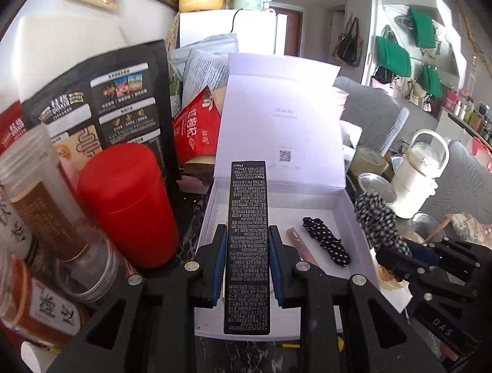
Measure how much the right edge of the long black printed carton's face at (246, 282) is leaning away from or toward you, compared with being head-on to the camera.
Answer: 4° toward me
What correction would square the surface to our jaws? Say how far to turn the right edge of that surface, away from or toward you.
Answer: turn it 6° away from me
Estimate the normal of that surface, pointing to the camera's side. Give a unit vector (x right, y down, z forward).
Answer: x=-0.08, y=-0.47, z=-0.88
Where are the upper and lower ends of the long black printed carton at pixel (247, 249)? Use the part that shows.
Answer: (249, 160) and (245, 335)
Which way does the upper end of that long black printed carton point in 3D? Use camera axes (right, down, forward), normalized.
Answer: x=0.03, y=-0.87, z=0.50
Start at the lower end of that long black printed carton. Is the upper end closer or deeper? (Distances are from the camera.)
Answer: deeper
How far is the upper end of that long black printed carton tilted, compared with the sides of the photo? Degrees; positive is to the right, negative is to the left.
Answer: 2
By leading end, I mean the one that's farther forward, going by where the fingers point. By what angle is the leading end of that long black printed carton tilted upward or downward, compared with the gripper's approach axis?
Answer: 43° upward
